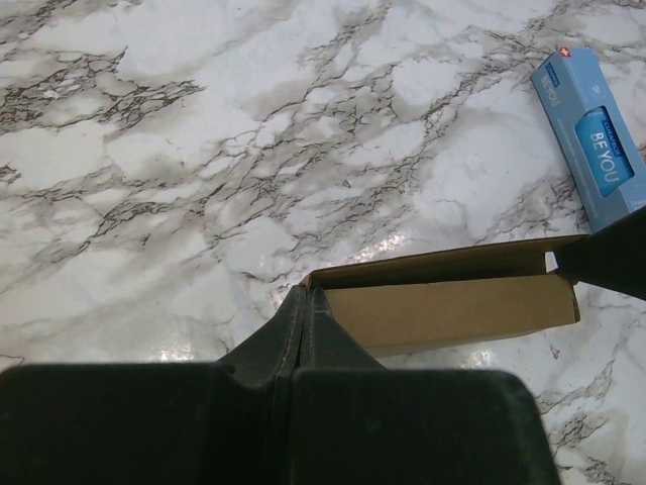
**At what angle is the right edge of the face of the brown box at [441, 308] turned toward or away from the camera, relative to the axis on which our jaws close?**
15° away

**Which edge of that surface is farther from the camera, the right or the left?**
right

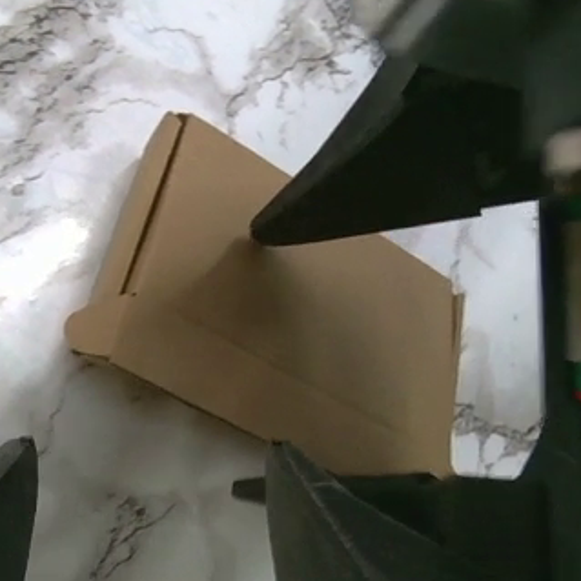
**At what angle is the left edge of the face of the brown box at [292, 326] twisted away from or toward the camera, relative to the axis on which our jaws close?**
28° toward

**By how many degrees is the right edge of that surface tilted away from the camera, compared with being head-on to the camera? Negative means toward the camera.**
39

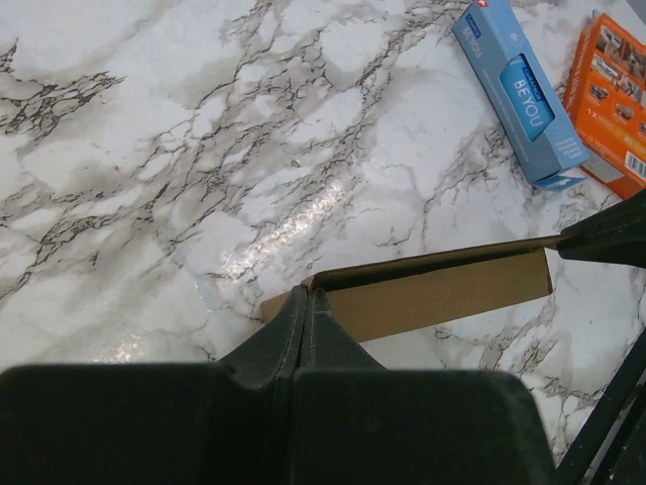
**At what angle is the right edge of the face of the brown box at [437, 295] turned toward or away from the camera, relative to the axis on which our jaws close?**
22° away

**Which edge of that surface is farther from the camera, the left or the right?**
right

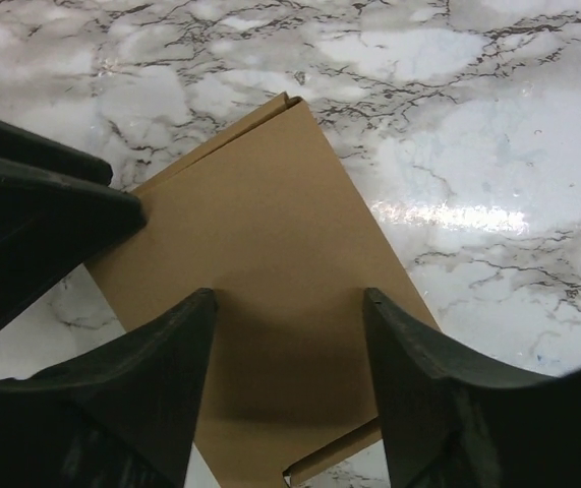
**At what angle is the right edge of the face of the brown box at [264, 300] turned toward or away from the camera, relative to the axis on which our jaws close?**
0°

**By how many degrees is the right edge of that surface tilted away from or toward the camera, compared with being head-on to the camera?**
6° toward

